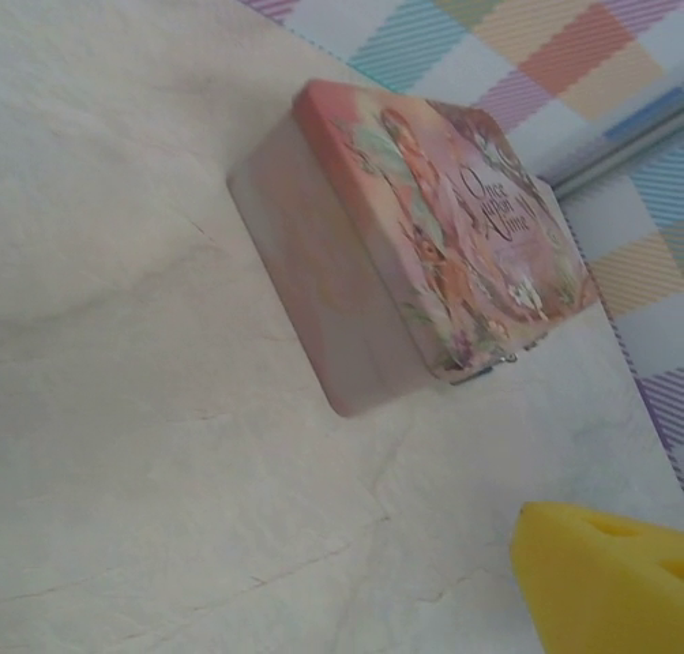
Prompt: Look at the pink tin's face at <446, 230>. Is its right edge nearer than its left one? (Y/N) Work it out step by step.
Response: Normal (right, down, forward): [0.69, -0.40, -0.61]
Result: N

